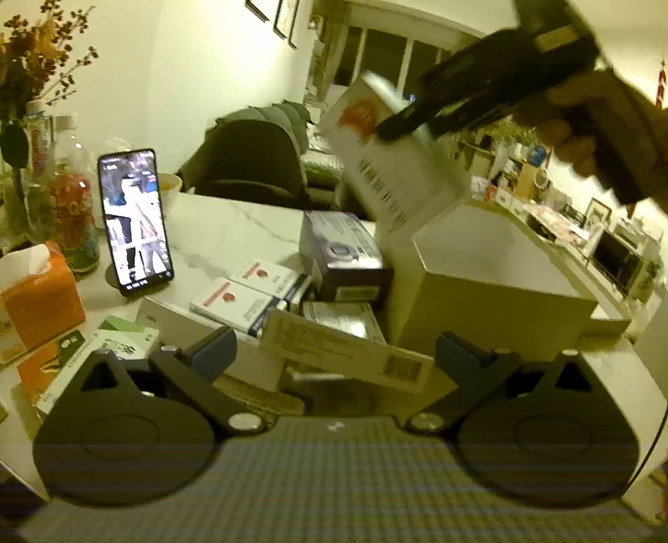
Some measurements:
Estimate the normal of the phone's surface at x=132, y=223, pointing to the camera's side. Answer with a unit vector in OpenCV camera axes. [0.79, 0.10, -0.60]
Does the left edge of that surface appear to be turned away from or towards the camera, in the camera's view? towards
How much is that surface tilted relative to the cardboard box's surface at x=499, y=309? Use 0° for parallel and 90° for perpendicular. 57 deg
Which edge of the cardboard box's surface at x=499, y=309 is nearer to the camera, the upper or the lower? upper
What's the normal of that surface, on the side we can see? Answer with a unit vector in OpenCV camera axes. [-0.03, 0.51, -0.86]
